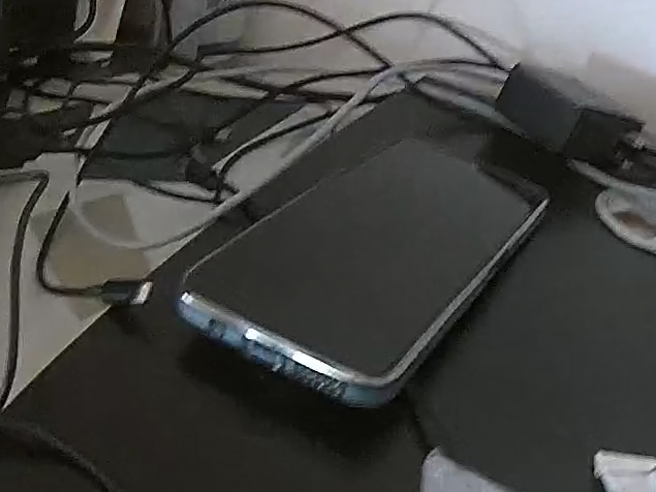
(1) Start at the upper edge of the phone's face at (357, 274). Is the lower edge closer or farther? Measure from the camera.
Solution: closer
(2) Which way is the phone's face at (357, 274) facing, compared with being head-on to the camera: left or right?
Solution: right
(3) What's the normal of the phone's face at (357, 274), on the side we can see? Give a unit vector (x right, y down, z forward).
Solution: [0.17, -0.85, -0.50]
